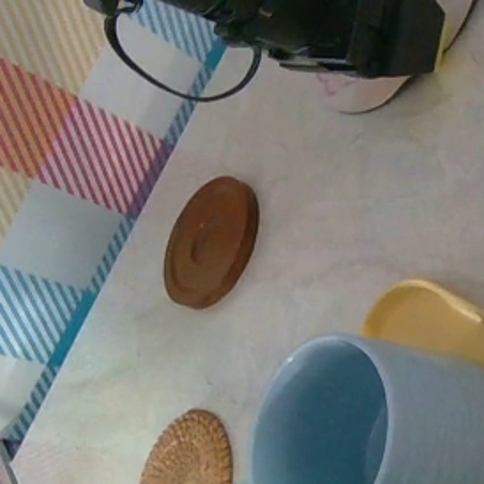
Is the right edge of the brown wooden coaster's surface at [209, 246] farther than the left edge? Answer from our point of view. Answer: No.
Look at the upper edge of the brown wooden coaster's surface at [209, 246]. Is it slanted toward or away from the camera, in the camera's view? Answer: Away from the camera.
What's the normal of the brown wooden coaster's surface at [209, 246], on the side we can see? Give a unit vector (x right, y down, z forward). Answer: [-0.79, -0.32, -0.52]
